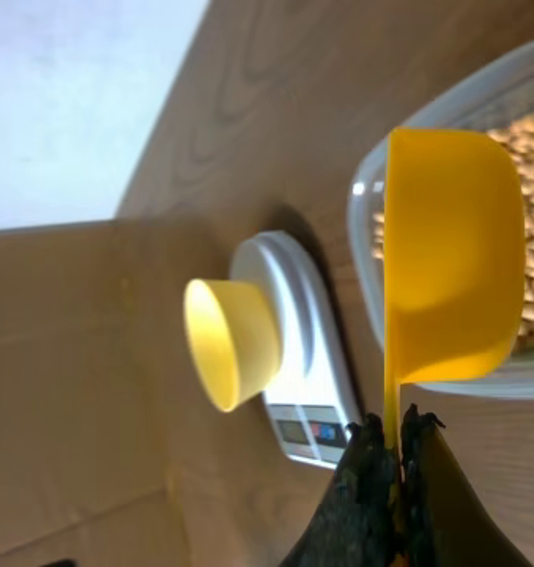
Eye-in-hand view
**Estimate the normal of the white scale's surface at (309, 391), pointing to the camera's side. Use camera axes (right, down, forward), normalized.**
[-0.86, 0.29, -0.42]

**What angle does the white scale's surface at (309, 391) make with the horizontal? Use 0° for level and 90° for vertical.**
7°.

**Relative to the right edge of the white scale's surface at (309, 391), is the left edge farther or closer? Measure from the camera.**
Farther.

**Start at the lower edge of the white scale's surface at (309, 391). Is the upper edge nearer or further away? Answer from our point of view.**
Nearer.

